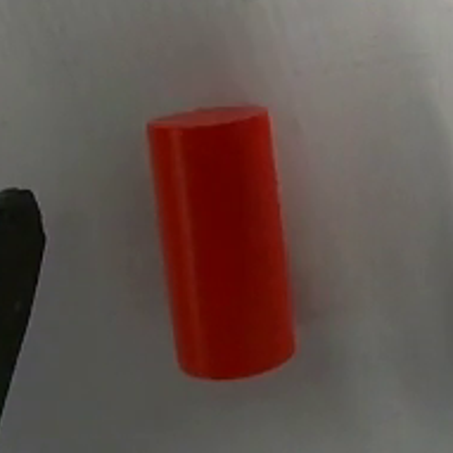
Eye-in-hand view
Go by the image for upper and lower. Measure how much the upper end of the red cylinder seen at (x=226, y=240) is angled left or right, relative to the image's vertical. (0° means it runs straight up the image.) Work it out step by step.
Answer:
Ends: upper (x=211, y=108); lower (x=242, y=377)
Result: 7 degrees left
